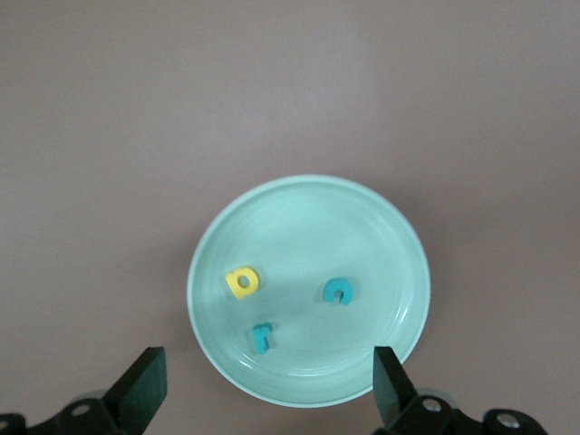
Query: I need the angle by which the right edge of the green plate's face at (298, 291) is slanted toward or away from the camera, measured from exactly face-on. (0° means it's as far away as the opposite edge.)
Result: 3° away
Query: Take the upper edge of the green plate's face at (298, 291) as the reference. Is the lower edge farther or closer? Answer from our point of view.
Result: Farther
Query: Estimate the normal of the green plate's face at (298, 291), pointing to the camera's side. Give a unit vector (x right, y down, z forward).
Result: [0.03, 0.13, -0.99]
